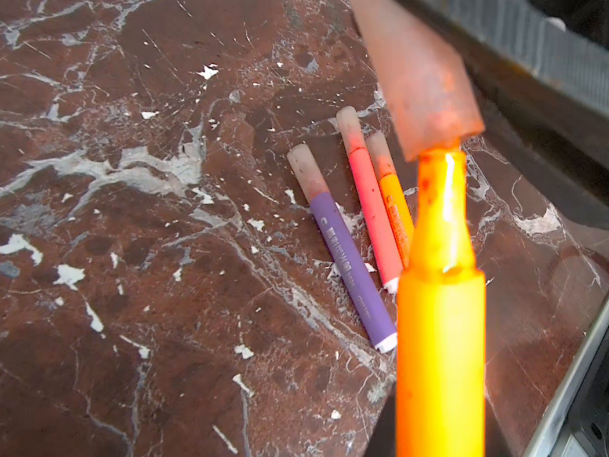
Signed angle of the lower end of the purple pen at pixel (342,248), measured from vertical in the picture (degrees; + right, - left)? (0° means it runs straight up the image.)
26
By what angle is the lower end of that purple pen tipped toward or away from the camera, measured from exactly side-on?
17° toward
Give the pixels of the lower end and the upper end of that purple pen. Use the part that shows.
(392,349) and (293,147)
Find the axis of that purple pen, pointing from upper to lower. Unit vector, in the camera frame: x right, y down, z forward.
(0.41, 0.84, -0.34)
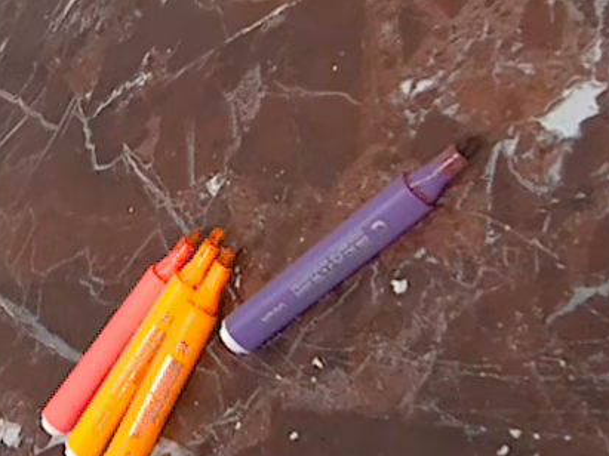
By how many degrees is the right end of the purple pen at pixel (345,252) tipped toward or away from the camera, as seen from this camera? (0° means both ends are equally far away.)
26° toward
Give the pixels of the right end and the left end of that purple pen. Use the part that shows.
(469,151) and (227,348)
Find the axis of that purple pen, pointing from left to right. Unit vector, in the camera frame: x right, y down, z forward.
(0.69, -0.57, -0.45)
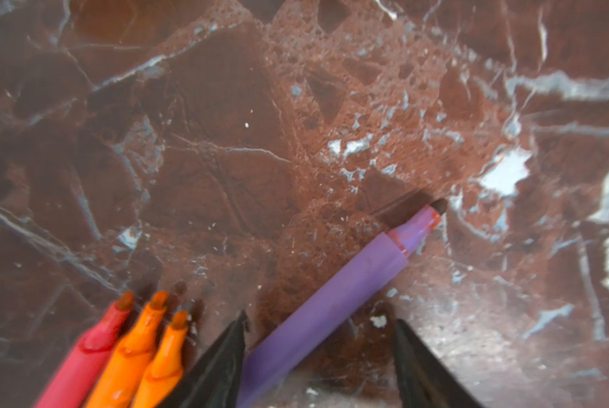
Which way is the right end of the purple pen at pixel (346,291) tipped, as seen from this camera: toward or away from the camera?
Toward
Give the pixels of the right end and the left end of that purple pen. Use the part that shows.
(445,201) and (232,395)
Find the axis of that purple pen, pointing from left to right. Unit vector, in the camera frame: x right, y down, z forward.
(0.75, -0.65, -0.08)
